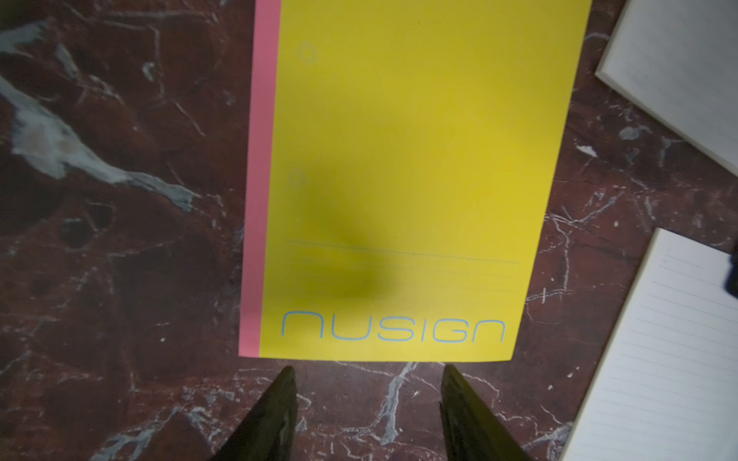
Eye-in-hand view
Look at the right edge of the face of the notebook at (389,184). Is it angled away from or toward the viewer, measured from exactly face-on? away
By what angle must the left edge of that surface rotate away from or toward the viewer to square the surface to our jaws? turn it 9 degrees away from the viewer
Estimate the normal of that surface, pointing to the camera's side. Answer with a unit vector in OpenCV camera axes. x=0.17, y=0.17, z=-0.97
